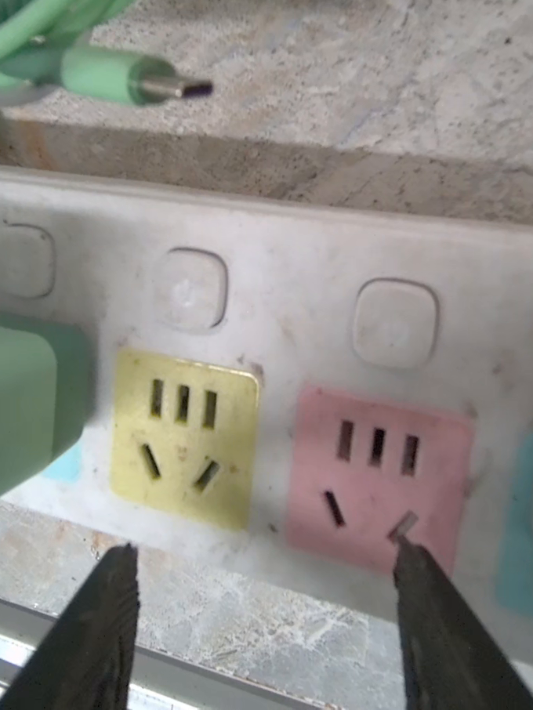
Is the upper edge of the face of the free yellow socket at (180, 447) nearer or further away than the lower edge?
Nearer
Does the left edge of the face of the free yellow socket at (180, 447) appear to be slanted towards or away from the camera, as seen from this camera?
Away from the camera
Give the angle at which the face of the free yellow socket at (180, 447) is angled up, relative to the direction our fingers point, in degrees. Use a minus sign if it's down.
19
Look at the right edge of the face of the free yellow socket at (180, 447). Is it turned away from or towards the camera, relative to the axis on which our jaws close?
Towards the camera
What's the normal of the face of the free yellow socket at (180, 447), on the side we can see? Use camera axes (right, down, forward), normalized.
[-0.27, 0.27, -0.92]
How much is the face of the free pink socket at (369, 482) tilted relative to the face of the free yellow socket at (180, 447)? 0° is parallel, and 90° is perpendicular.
1°
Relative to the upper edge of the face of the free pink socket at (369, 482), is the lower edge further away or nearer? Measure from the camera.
Further away
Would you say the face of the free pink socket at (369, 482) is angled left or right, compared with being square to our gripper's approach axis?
Left
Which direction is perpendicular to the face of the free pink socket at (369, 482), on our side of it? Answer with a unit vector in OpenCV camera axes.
[-0.28, 0.28, -0.92]
